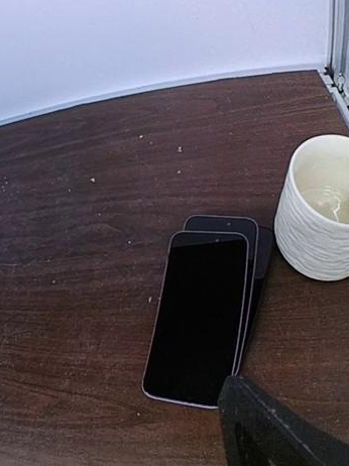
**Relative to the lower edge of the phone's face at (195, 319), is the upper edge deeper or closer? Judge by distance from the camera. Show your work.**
Normal (right, down, forward): (-0.14, -0.43, -0.89)
Result: deeper

